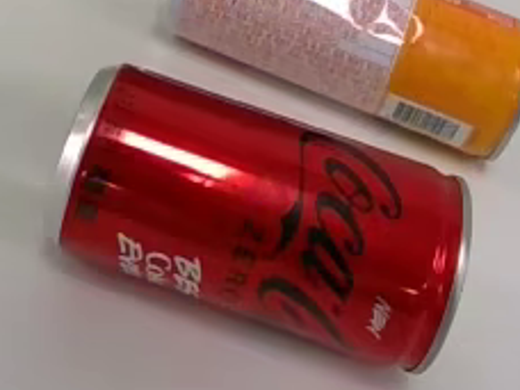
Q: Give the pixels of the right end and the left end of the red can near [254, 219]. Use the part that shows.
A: [459, 295] and [64, 147]
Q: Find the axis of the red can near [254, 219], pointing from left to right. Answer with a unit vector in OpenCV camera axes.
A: x=0.94, y=0.33, z=0.05
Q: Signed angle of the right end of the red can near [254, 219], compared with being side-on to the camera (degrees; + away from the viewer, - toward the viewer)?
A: 3
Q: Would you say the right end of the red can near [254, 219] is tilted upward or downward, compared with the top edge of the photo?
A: Down.
